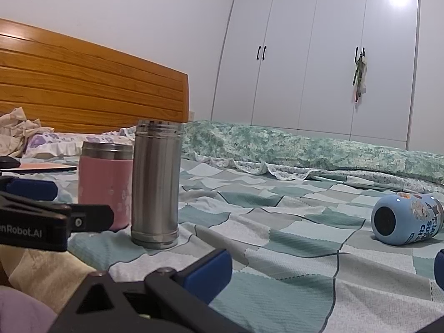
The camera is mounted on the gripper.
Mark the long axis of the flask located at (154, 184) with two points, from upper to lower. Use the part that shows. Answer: (159, 120) and (154, 249)
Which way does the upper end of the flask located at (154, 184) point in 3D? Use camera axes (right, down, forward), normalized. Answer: (0.07, -1.00, -0.05)
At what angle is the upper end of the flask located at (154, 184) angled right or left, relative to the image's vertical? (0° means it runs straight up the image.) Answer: 2° right
